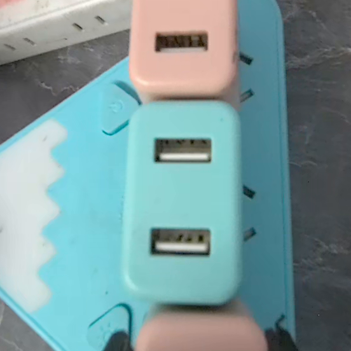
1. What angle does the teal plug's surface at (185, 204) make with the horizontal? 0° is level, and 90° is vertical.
22°
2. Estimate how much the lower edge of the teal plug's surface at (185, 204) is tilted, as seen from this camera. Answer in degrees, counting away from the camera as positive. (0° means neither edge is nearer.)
-7
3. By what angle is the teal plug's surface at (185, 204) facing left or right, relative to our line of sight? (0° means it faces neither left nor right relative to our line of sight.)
2° left
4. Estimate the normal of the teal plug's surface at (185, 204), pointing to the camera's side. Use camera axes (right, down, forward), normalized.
(-0.06, -0.18, -0.98)
